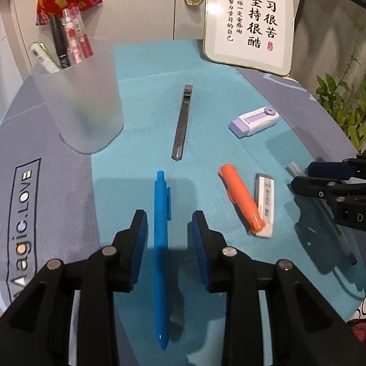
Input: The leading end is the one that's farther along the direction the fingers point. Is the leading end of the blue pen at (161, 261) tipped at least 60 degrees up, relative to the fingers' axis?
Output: no
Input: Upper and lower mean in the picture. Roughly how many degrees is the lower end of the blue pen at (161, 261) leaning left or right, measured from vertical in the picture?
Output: 0 degrees
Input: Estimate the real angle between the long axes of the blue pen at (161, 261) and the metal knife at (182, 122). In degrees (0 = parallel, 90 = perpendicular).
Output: 10 degrees
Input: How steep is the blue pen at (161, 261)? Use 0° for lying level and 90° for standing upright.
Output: 1 degree
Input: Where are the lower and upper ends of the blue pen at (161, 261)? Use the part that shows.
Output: (162, 349) and (161, 170)
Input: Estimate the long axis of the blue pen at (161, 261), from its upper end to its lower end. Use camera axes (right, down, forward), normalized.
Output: (0.05, 0.86, -0.50)
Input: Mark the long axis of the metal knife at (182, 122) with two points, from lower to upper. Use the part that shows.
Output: (175, 160) and (189, 84)
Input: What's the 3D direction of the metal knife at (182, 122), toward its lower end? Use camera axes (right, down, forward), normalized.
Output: (-0.13, 0.87, -0.47)
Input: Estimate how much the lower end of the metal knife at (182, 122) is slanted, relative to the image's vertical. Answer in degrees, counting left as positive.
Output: 10
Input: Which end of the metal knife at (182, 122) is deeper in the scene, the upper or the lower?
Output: the upper end
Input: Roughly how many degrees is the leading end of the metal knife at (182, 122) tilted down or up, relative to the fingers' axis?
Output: 43 degrees up
